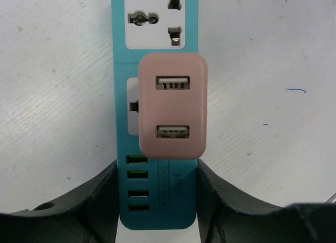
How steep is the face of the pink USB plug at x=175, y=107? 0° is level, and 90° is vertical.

14 degrees.

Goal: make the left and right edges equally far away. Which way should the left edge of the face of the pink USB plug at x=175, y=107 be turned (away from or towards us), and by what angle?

Turn it 2 degrees away from us.

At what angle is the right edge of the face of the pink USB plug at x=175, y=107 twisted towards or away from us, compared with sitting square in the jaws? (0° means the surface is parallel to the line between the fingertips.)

0 degrees.

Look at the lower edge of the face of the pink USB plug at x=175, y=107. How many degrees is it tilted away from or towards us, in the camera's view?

1 degree away.

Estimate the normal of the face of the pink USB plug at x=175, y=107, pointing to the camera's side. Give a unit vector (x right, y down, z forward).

x=0.00, y=0.09, z=-1.00

